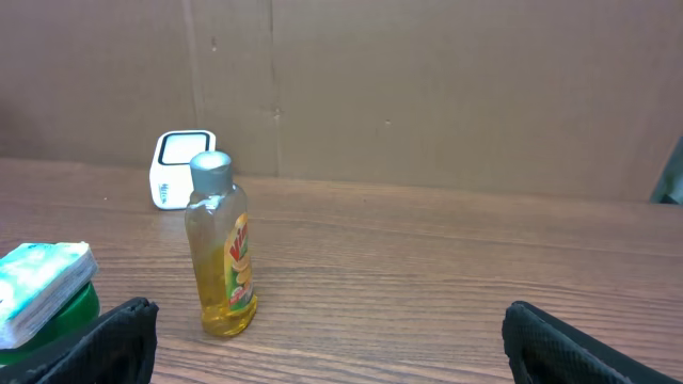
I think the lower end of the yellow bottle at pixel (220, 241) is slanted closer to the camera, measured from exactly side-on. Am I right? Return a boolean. false
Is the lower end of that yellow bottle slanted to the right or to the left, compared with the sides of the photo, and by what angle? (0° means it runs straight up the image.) to the right by 4 degrees
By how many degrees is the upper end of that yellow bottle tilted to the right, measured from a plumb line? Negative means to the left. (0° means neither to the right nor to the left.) 3
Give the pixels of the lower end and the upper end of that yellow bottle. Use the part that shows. (227, 336) and (214, 151)
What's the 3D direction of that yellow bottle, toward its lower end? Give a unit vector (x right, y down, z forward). [-0.06, 0.94, 0.34]
